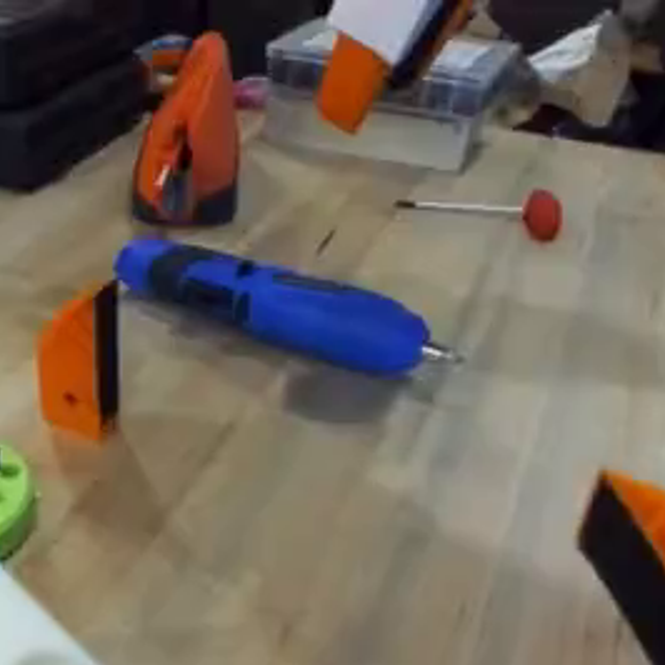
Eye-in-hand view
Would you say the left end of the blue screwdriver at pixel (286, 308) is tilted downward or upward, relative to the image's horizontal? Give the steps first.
Ends: left (118, 254); right (459, 363)
Result: up
